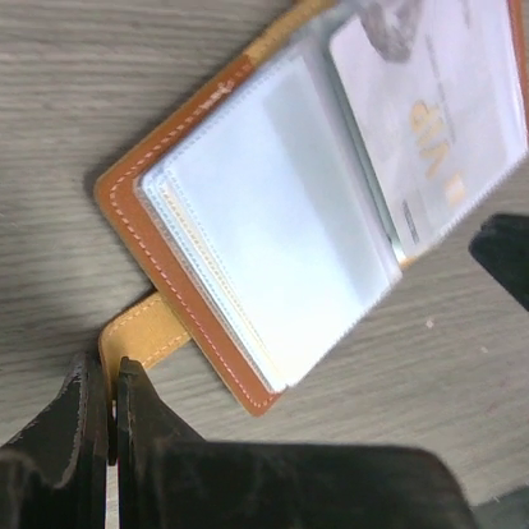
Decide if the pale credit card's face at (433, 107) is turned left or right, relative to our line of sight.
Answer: Right.
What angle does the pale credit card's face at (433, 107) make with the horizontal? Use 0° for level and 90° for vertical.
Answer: 2°.
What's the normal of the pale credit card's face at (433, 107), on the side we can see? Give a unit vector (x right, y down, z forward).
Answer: [0.64, 0.22, -0.74]
